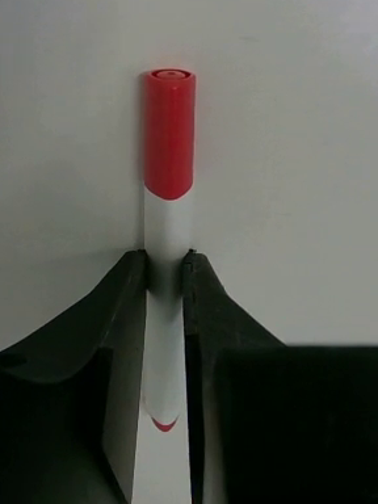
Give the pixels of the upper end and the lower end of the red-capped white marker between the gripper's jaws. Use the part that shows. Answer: <169, 68> and <163, 431>
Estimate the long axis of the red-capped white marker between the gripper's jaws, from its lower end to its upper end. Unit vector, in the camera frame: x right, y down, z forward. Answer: x=0.04, y=-0.83, z=-0.56
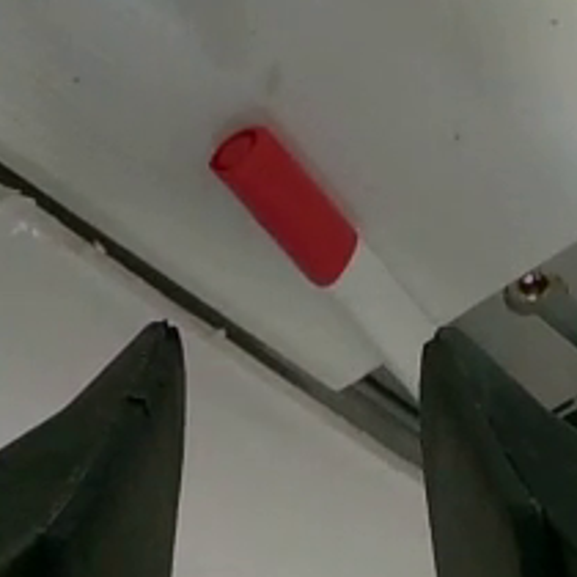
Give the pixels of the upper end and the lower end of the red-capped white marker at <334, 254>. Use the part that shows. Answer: <232, 133> and <437, 376>
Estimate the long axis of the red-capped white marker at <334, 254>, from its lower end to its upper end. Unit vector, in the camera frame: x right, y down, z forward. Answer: x=-0.51, y=-0.55, z=-0.66
